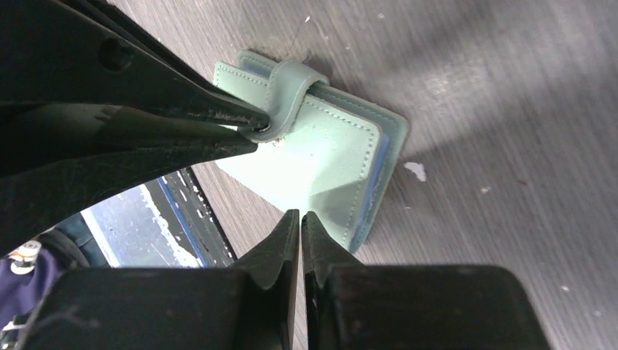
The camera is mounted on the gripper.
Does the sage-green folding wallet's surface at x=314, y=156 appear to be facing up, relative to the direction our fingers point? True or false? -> true
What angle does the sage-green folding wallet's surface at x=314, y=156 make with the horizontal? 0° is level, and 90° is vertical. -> 3 degrees
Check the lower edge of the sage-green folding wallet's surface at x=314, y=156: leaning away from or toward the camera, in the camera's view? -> away
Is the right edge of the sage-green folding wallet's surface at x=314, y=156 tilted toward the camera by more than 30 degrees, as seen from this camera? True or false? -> true
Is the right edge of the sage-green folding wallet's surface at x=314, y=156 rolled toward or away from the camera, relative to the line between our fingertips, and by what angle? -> 39 degrees toward
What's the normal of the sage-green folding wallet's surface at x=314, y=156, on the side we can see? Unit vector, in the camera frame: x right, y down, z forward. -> x=-0.61, y=0.33, z=-0.72
